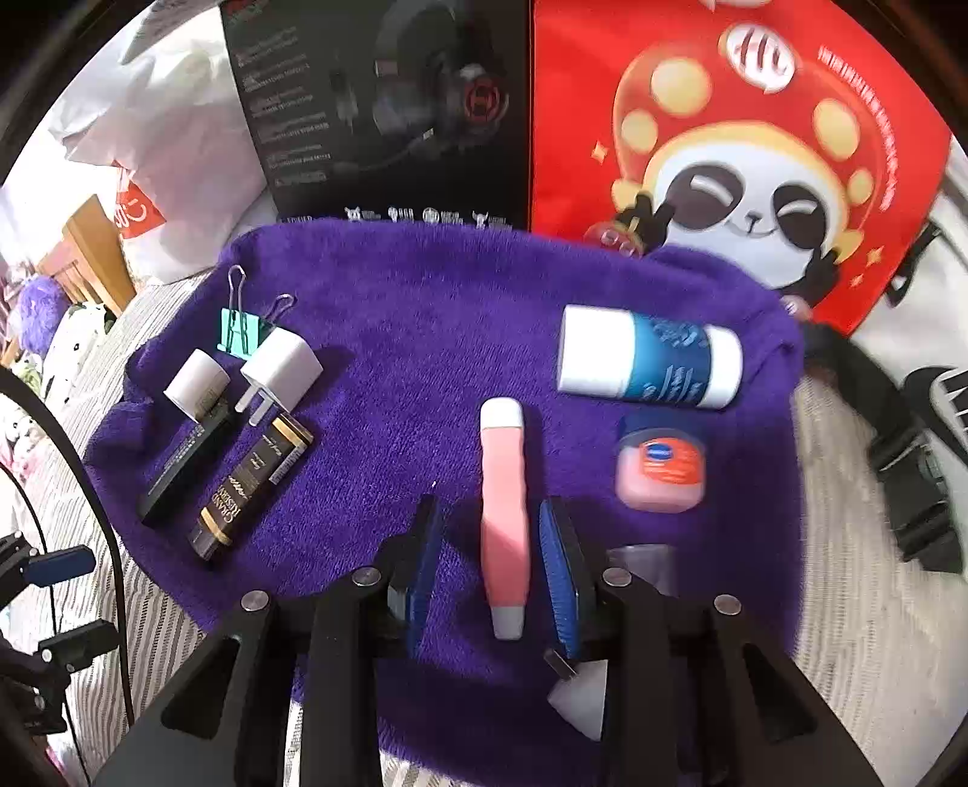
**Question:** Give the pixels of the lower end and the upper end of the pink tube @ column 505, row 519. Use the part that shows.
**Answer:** column 508, row 640 and column 501, row 397

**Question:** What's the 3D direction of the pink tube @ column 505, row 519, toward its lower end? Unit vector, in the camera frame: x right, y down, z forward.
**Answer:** (0.01, 0.85, -0.53)

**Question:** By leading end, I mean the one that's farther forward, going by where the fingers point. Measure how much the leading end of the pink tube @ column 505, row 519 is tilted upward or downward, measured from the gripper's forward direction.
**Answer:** 46° upward

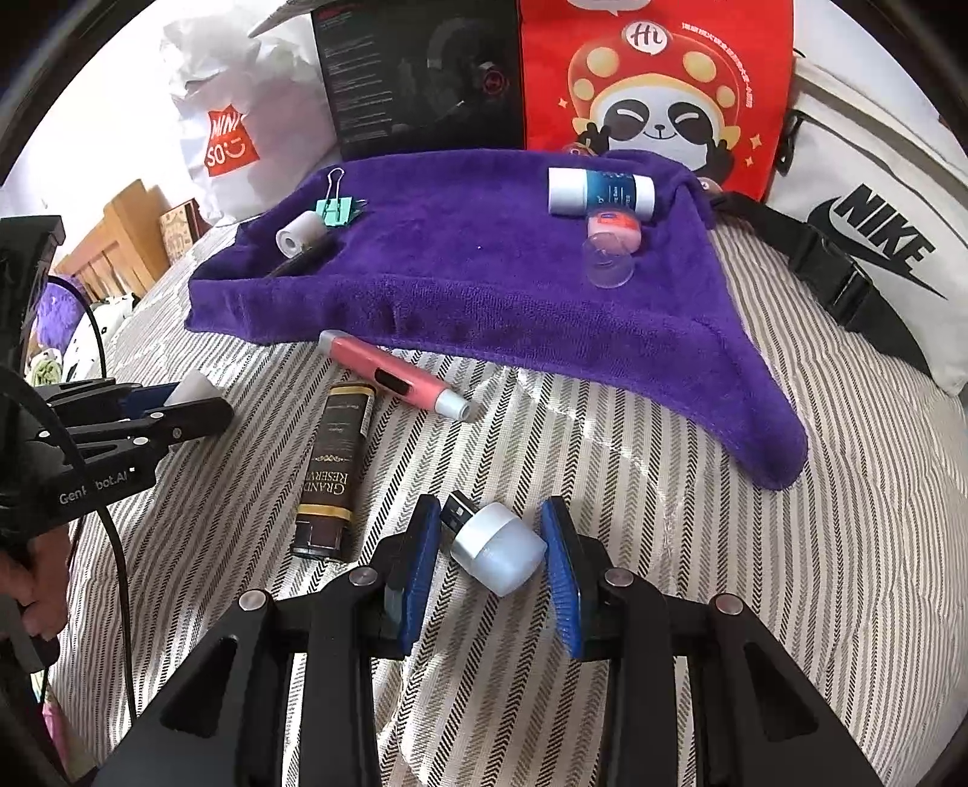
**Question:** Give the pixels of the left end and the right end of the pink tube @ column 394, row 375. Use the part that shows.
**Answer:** column 320, row 334 and column 468, row 415

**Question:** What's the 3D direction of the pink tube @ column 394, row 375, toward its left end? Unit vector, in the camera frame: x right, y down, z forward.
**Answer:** (-0.84, -0.42, 0.34)

